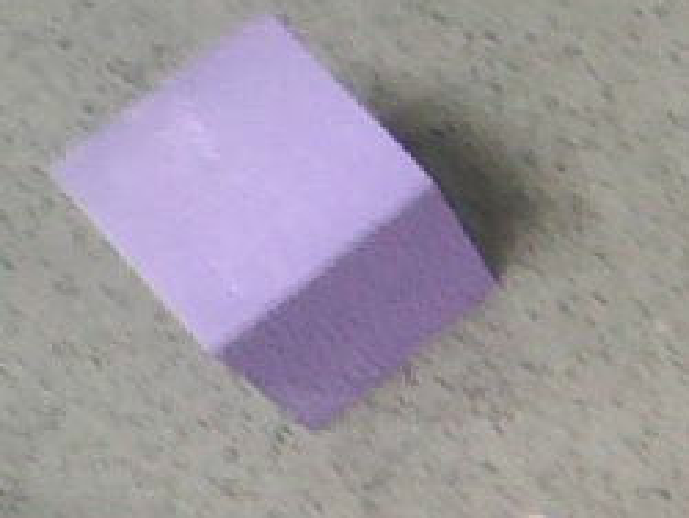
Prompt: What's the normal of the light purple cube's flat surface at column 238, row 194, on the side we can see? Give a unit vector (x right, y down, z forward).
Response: (-0.30, -0.39, -0.87)

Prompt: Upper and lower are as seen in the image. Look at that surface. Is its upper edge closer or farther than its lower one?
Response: Farther.

